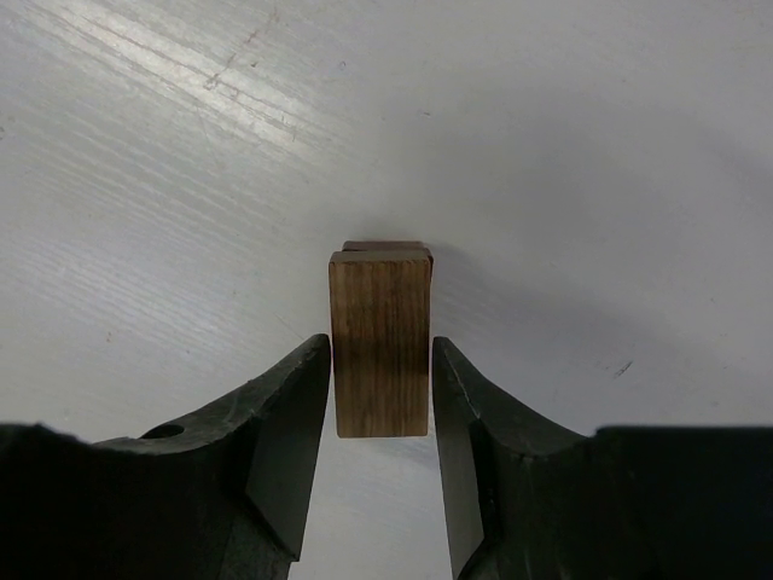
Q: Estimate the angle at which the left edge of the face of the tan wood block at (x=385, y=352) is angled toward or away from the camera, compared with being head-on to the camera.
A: 1° toward the camera.
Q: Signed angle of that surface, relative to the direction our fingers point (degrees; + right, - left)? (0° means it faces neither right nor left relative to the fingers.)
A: 3
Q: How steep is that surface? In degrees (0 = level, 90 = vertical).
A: 3°.
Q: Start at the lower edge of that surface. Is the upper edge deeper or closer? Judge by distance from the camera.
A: Closer.
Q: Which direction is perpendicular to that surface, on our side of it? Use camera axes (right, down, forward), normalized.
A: (0.01, 0.25, -0.97)
